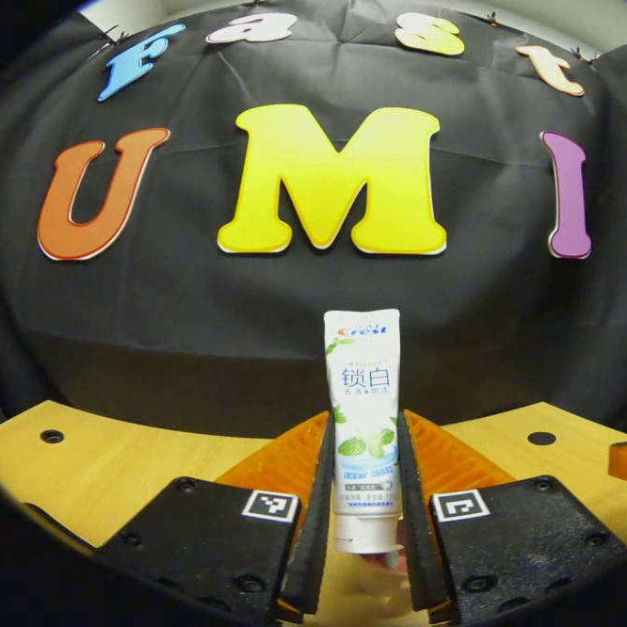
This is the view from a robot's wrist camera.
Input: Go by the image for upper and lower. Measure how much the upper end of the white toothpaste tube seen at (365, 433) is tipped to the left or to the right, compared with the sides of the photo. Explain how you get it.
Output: Ends: upper (364, 309); lower (367, 553)
Result: left by 1°
